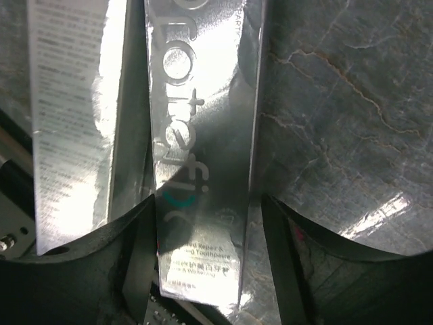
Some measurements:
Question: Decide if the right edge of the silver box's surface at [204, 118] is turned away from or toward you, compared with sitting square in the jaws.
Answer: Toward me

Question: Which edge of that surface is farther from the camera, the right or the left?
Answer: The left edge

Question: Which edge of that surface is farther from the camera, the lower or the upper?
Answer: The lower edge

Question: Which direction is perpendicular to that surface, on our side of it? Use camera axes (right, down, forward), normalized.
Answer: x=-0.16, y=0.32, z=-0.93

